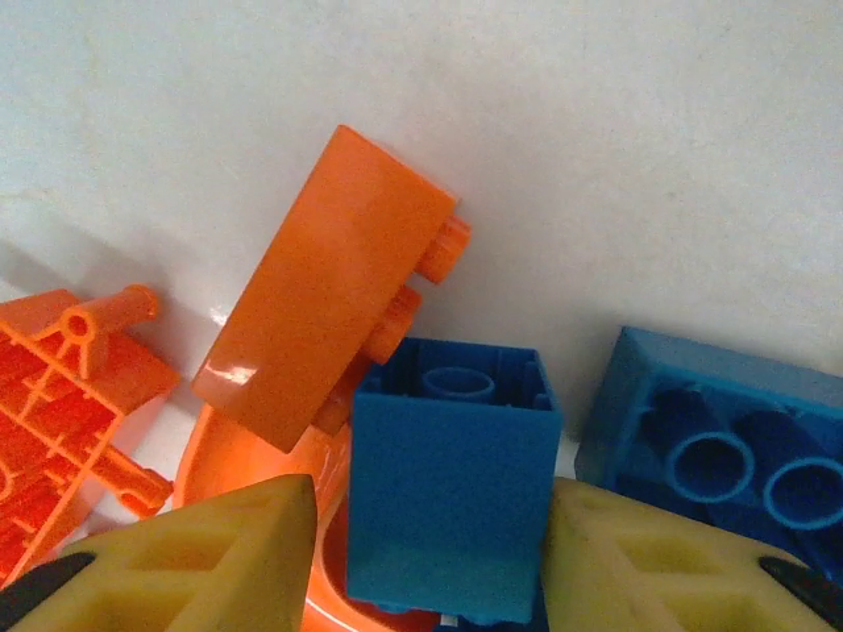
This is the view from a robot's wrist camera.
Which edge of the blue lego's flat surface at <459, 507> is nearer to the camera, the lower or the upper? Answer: The upper edge
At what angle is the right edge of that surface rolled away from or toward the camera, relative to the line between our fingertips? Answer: 3 degrees toward the camera
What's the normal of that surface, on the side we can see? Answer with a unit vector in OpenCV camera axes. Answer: x=-0.05, y=0.19, z=-0.98
